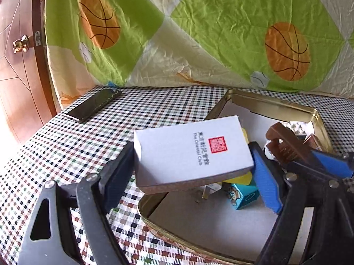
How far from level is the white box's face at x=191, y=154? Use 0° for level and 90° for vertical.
26 degrees
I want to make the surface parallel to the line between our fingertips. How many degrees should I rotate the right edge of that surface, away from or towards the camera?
Turn it 2 degrees away from the camera
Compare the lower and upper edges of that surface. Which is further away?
The upper edge
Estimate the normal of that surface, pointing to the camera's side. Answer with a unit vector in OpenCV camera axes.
[-0.10, -0.44, -0.89]
